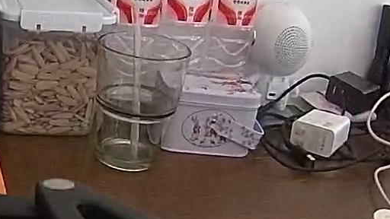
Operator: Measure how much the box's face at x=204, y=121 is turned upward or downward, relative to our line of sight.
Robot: Down by 22°
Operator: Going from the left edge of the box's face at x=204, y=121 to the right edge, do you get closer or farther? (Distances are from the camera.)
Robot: Farther
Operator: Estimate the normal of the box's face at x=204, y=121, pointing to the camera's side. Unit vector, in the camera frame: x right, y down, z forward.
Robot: x=0.24, y=0.35, z=-0.91
